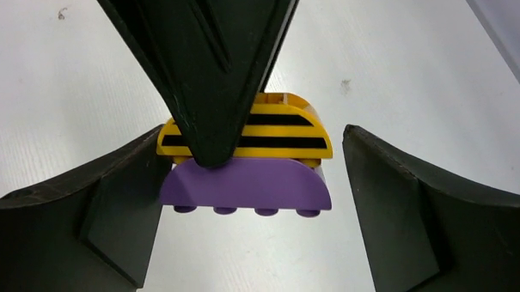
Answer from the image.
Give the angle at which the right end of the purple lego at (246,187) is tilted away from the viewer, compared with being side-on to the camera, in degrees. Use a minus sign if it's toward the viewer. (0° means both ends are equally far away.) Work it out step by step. Ends: right (330,185); left (160,189)
Axis, left to right (right, down, forward): (0.99, -0.04, -0.14)
Result: -11
